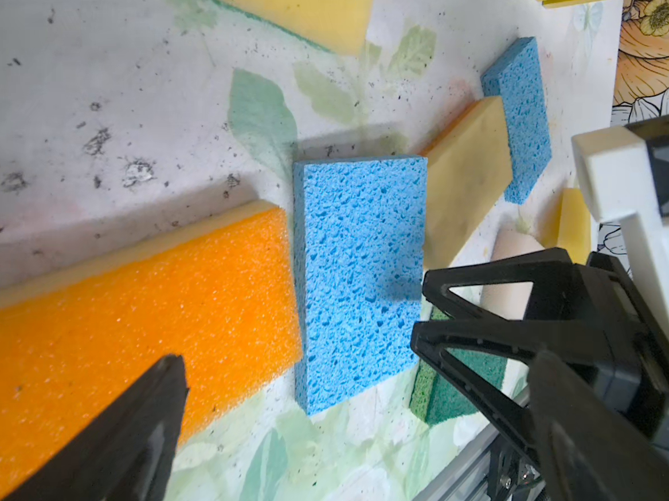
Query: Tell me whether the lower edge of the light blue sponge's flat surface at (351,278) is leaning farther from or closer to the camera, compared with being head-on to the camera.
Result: farther from the camera
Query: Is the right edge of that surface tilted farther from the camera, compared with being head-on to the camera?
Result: yes
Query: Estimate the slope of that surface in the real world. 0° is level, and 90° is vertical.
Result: 12 degrees
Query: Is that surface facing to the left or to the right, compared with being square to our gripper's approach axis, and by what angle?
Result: 34 degrees to the right
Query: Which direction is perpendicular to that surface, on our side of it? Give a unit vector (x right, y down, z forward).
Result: [0.49, 0.31, -0.81]
